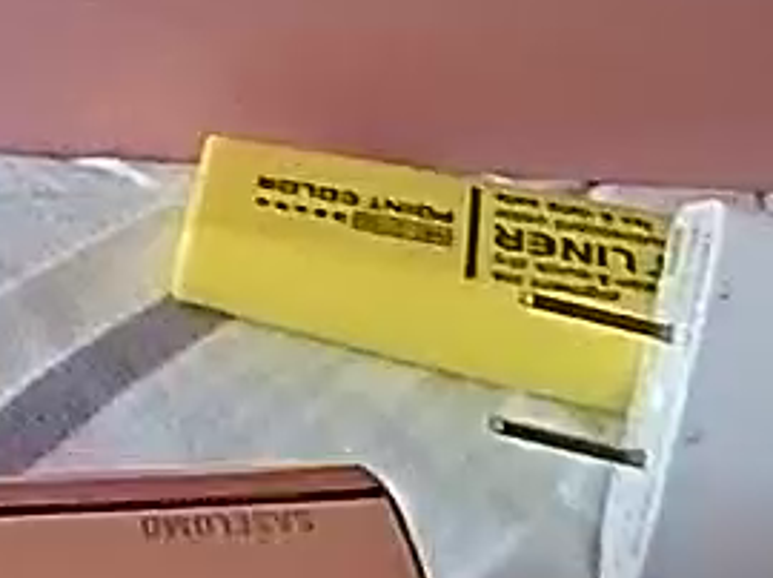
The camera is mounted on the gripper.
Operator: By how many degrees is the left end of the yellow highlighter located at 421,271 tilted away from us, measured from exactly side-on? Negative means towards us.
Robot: -2
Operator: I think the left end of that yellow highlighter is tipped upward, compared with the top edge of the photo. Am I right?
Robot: Yes
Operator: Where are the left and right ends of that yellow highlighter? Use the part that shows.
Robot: 182,220 and 659,323
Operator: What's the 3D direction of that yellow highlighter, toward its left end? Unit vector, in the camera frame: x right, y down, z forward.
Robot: x=-0.98, y=-0.21, z=-0.02
